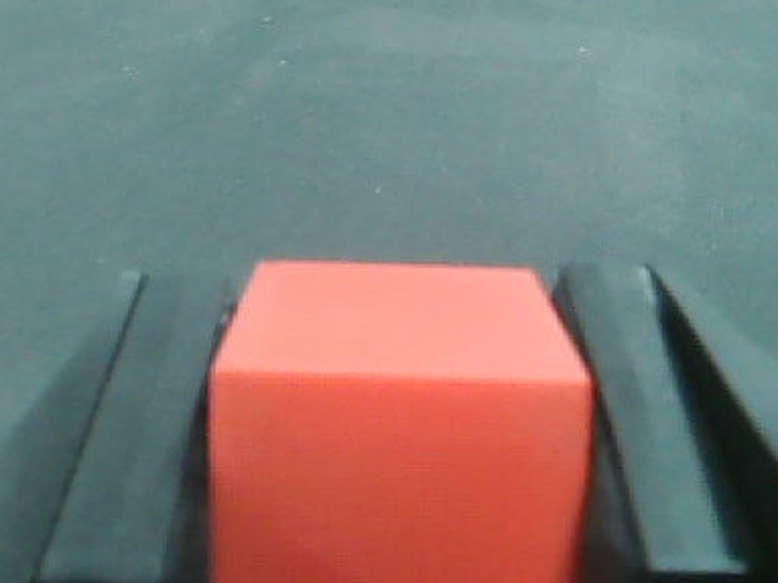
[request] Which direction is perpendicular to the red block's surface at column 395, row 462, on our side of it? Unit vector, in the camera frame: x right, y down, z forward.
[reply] [0.04, 0.40, -0.92]
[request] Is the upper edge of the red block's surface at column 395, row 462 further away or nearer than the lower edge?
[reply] nearer
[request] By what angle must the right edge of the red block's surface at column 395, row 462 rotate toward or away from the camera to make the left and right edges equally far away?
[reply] turn it 3 deg toward the camera
